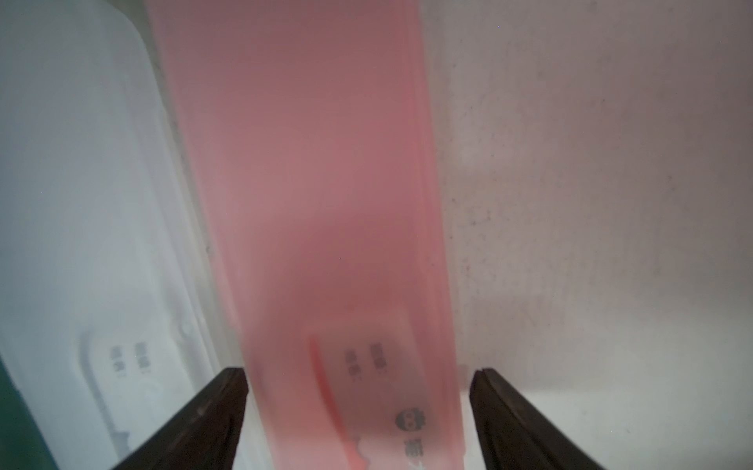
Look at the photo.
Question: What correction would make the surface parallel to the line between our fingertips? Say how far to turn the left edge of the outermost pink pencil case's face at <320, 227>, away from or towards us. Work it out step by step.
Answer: Normal (right, down, forward): (0.03, 0.20, -0.98)
Line between the fingertips: (1.00, 0.01, 0.03)
Result: 0 degrees

